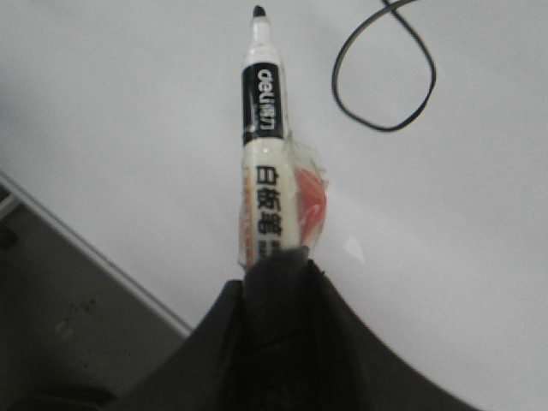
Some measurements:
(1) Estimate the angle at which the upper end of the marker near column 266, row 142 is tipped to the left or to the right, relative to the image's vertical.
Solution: To the left by 2 degrees.
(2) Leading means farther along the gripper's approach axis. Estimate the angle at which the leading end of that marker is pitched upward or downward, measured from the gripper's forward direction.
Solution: Upward by 49 degrees.
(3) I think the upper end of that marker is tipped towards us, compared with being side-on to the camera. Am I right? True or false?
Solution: False.
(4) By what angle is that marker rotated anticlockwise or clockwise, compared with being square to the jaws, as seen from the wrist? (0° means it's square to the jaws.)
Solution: Anticlockwise by 2 degrees.
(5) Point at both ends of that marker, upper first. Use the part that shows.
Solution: column 260, row 6 and column 271, row 266
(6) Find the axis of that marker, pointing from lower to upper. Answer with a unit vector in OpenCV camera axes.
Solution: [-0.04, -0.94, 0.34]
